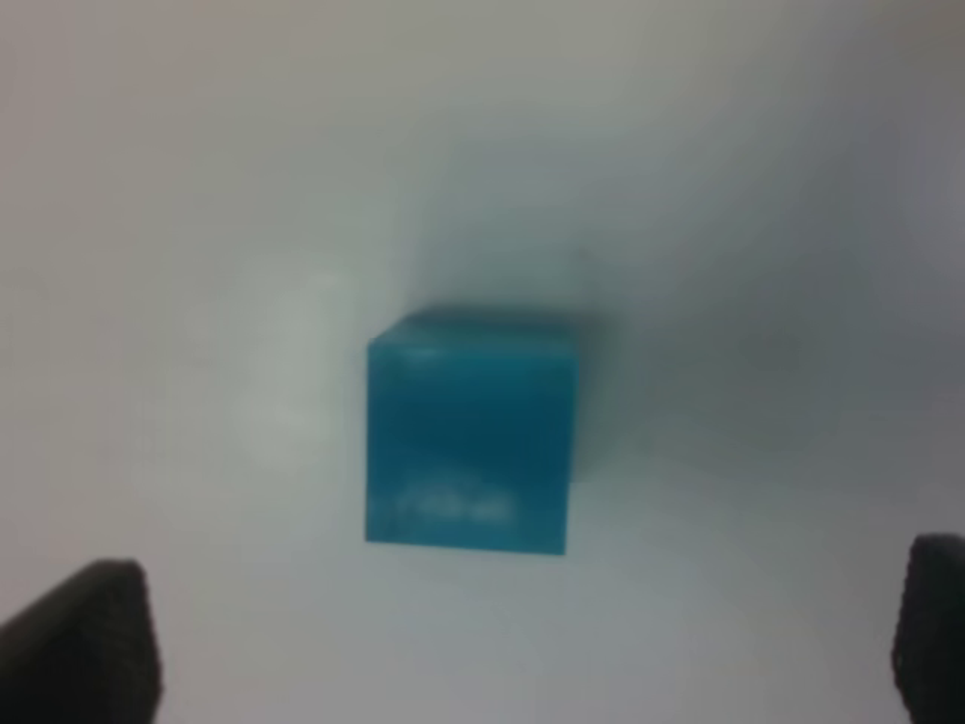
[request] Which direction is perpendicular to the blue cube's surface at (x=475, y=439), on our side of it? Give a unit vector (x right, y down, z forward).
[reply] (-0.03, 0.15, -0.99)
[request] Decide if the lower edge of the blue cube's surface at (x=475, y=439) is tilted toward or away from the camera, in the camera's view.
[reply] away
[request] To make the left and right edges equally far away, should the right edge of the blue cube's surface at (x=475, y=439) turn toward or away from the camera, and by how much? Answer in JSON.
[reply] {"turn": "away", "degrees": 2}
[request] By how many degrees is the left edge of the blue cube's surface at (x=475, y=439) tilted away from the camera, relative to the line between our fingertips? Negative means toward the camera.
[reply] 4
